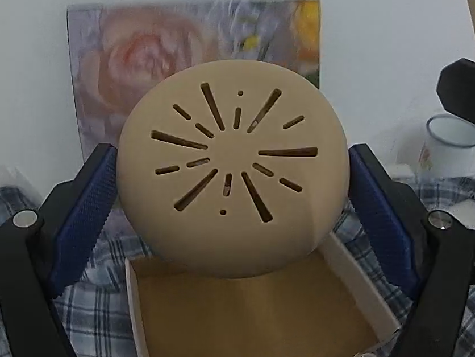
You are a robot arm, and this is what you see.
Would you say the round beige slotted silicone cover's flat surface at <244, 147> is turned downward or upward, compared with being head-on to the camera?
Up
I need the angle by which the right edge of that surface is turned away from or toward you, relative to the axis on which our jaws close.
Toward by 1°
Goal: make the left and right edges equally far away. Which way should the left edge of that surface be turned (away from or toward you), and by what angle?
Turn it away from me by 1°
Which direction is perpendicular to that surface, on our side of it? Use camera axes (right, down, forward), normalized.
x=0.00, y=-0.34, z=-0.94
